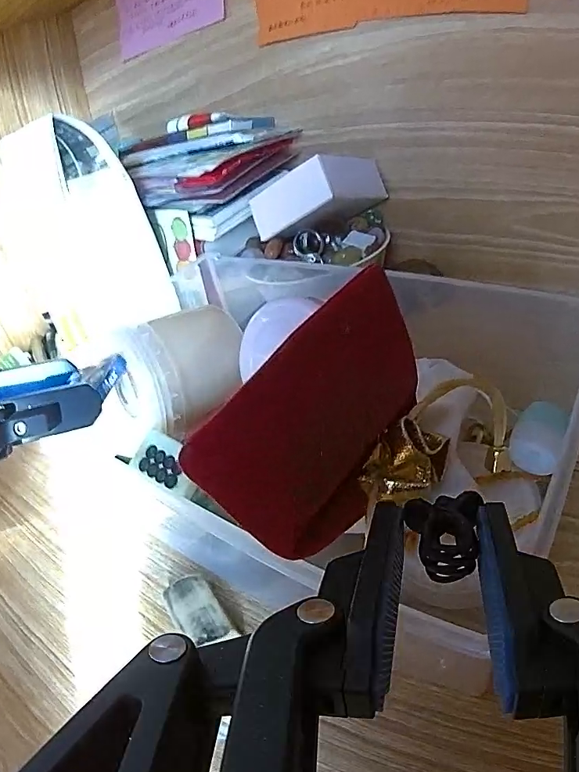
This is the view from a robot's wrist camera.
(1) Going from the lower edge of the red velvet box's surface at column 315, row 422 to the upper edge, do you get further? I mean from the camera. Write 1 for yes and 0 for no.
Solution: 0
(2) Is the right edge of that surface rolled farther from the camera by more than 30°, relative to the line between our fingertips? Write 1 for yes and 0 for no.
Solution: 1
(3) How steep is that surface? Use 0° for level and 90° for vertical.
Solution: 73°.
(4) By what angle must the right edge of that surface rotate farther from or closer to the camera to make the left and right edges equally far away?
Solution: Turn it closer to the camera by 36°.
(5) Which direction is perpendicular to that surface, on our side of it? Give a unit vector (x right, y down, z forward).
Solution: (0.53, 0.08, -0.84)
